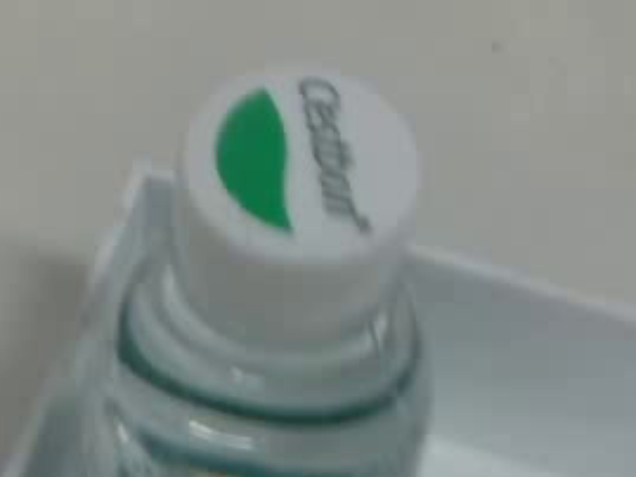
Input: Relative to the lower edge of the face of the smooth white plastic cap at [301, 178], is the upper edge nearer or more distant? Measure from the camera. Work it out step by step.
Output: Normal (right, down, forward): (0.08, -0.55, -0.83)
Result: More distant.
